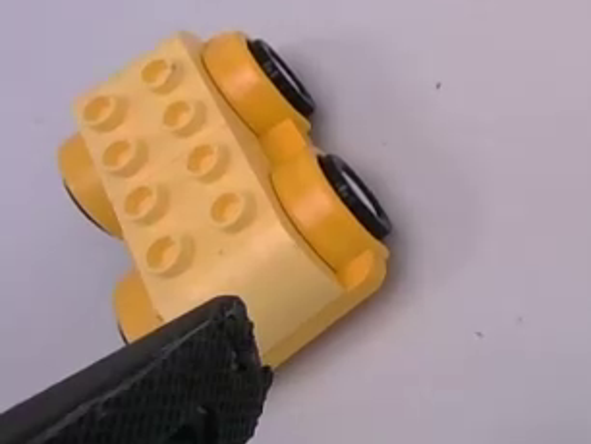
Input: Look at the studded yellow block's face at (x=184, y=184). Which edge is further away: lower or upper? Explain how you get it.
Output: Normal (right, down, forward): x=-0.45, y=-0.34, z=-0.83
Result: upper
